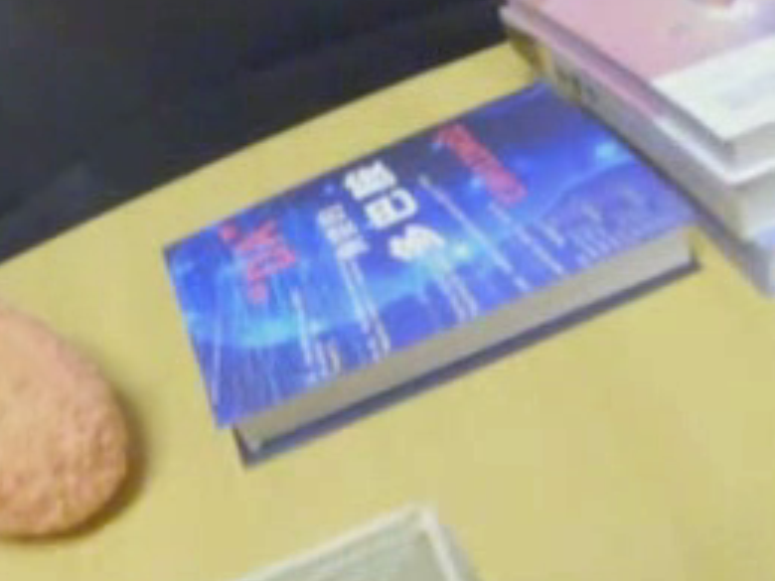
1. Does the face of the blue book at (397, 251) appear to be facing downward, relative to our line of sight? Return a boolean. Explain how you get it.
Normal (right, down, forward): (-0.27, -0.70, -0.66)
Result: false
